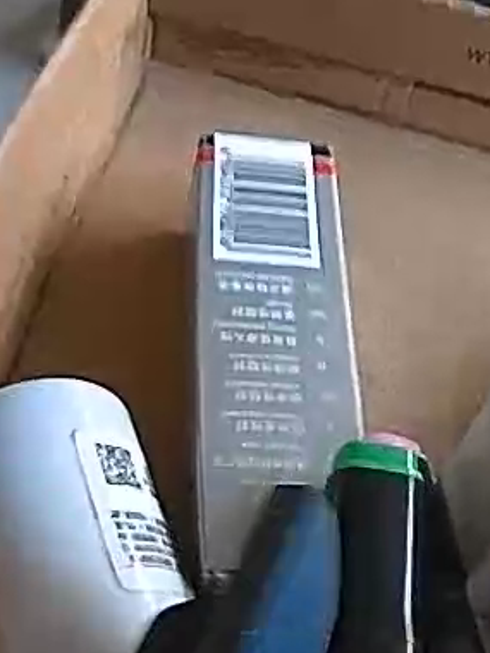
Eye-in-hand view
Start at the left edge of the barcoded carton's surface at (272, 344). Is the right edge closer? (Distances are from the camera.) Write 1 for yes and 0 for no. 0
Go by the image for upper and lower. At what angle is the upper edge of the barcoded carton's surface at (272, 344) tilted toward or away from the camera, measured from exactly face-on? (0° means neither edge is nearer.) Away by 38°.
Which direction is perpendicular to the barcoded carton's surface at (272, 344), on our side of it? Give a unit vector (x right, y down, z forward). [0.12, -0.62, -0.78]
